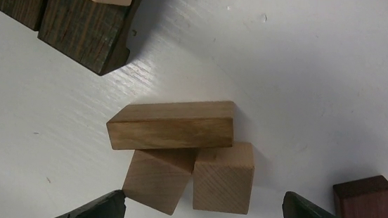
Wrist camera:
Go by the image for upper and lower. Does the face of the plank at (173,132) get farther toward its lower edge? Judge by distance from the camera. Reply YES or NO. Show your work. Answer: Normal (right, down, forward): (-0.13, 0.26, -0.96)
Result: YES
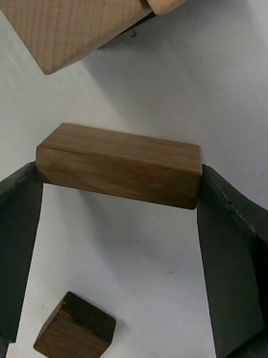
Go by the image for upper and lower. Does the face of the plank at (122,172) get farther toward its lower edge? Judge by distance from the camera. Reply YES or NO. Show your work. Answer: Normal (right, down, forward): (-0.16, 0.45, -0.88)
Result: YES
